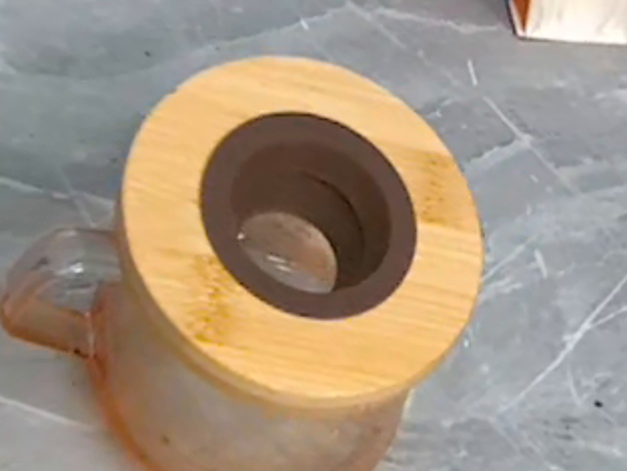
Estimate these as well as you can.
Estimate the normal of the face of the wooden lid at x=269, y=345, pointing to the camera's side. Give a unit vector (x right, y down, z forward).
(0.26, -0.50, -0.82)
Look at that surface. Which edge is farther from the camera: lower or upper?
The upper edge
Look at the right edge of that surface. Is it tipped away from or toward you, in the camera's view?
Away from me
